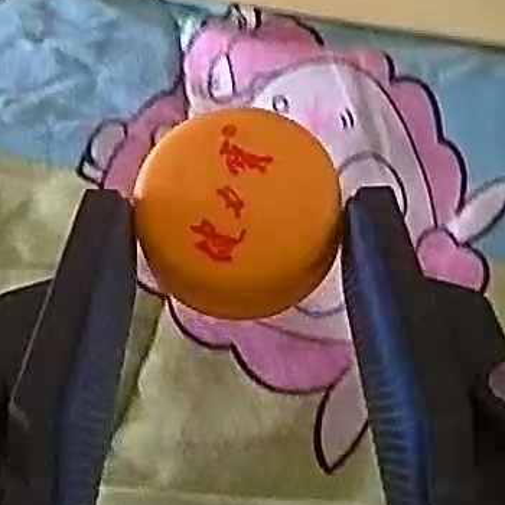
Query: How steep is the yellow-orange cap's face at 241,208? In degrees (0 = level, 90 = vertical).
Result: 4 deg
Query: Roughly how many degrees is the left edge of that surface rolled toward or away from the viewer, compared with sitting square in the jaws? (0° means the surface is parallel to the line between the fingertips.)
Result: 4 deg away
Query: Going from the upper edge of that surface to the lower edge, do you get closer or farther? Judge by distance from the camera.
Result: closer
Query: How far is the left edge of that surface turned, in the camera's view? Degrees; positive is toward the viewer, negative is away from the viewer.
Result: -4
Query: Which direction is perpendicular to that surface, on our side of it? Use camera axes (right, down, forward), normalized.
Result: x=-0.05, y=-0.31, z=-0.95
